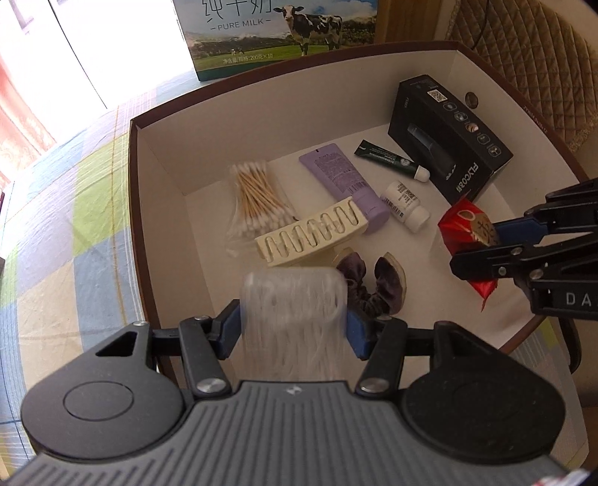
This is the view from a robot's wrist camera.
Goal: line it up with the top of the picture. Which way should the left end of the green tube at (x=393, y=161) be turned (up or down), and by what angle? Turn it down by 24 deg
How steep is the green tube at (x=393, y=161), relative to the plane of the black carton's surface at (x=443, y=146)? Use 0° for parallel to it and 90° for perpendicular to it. 28 deg
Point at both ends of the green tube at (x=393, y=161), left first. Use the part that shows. (x=356, y=146) and (x=429, y=178)
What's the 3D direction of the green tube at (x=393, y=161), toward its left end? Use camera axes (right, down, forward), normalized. [-0.84, -0.45, 0.31]
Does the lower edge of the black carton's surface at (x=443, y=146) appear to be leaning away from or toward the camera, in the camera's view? Away from the camera
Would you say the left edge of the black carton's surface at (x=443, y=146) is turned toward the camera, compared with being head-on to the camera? No
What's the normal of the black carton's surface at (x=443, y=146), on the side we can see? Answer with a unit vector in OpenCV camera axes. [-0.87, 0.46, -0.15]
